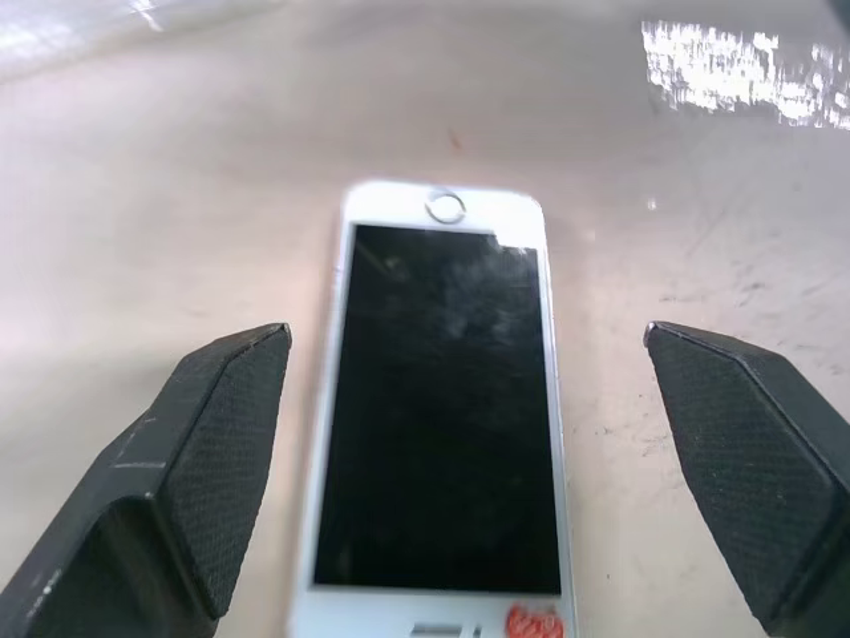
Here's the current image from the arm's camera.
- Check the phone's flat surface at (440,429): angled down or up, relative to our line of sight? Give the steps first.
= Normal (right, down, forward): (0.05, -0.44, -0.90)
Result: up
